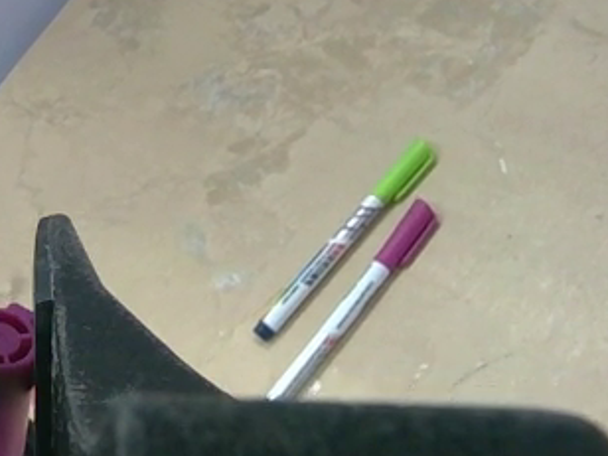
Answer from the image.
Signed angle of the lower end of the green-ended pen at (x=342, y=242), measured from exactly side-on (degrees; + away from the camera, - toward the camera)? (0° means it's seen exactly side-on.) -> -11
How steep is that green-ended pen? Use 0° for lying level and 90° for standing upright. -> 1°.
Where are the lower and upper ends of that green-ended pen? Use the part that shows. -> (x=258, y=335) and (x=429, y=144)
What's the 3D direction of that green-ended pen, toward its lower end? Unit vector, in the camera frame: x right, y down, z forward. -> x=-0.65, y=0.74, z=-0.17
